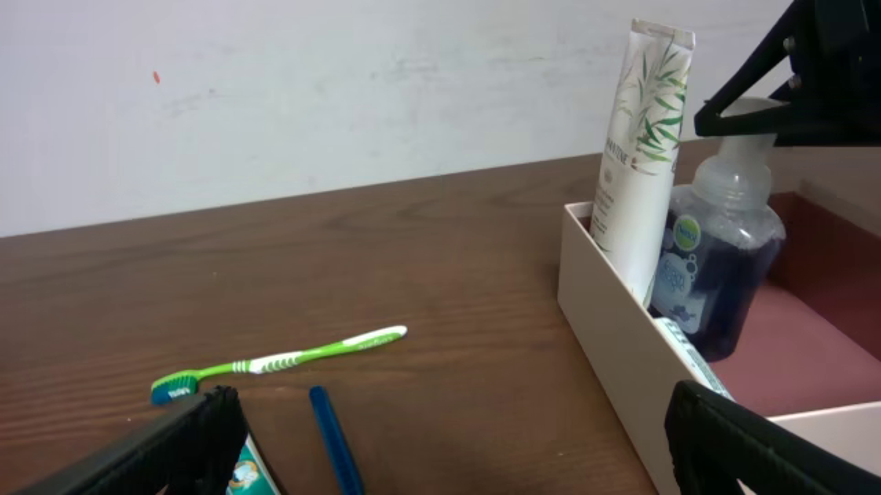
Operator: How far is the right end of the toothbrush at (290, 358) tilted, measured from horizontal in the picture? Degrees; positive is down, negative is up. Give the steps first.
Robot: Ends: right (407, 333); left (149, 388)
Result: -12
